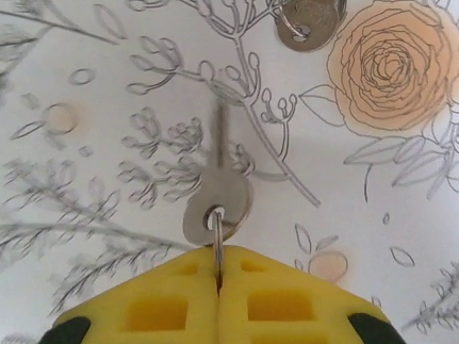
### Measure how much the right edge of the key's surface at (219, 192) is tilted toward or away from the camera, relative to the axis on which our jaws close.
Away from the camera by 3°

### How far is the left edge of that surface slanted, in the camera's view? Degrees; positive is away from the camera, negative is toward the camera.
-4

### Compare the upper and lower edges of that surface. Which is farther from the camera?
The lower edge

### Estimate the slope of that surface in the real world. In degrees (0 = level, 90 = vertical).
0°

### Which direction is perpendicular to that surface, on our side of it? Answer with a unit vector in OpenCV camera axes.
x=0.09, y=0.33, z=-0.94

